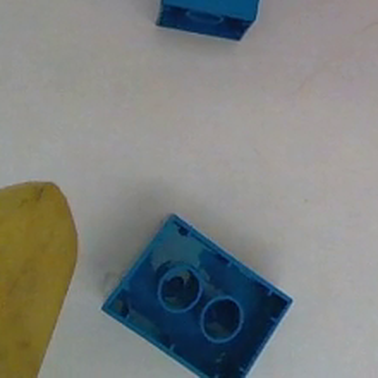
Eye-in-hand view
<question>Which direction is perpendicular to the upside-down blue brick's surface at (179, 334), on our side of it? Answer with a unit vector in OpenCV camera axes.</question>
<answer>[0.00, -0.07, -1.00]</answer>
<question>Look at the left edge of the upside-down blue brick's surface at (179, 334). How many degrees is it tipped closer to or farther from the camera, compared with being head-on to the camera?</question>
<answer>0 degrees</answer>
